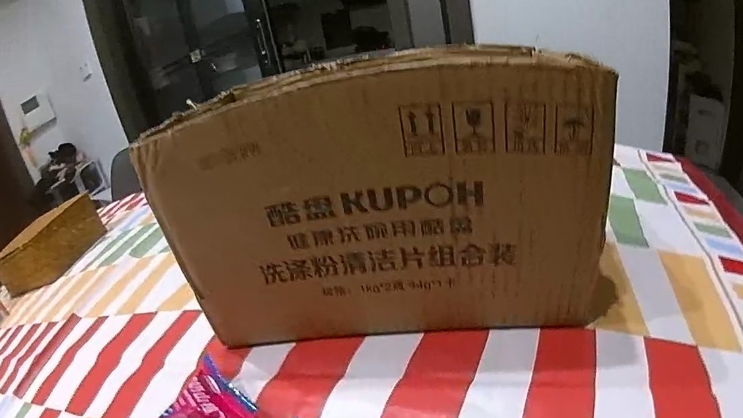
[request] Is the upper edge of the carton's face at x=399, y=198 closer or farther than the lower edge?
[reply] closer
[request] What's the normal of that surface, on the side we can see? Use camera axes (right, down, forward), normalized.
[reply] (-0.12, 0.45, -0.88)
